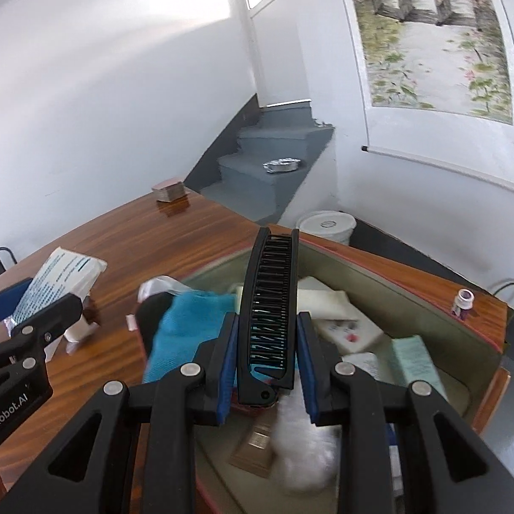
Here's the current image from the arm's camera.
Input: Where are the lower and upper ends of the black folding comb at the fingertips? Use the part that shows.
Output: (261, 407) and (275, 227)
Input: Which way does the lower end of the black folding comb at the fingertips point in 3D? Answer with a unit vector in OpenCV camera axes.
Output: [-0.10, 0.77, -0.63]
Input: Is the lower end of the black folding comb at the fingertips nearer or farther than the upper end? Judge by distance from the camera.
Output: nearer
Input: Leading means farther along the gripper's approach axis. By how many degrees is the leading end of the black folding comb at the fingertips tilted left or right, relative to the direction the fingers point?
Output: right by 5 deg
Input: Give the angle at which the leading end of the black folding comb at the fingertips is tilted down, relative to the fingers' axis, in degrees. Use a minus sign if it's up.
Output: -35
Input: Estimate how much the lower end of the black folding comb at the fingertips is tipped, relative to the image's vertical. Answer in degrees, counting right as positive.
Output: -4
